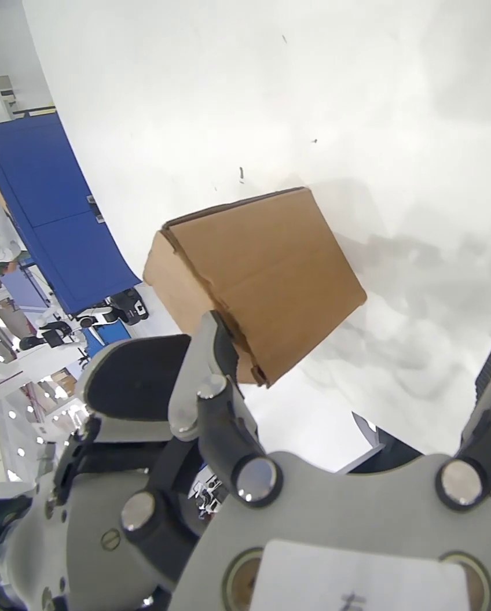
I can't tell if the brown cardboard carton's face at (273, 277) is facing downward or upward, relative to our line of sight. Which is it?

upward

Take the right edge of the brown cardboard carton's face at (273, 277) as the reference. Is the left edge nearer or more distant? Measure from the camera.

nearer

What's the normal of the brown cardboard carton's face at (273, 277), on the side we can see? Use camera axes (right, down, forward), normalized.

[0.37, -0.11, -0.92]

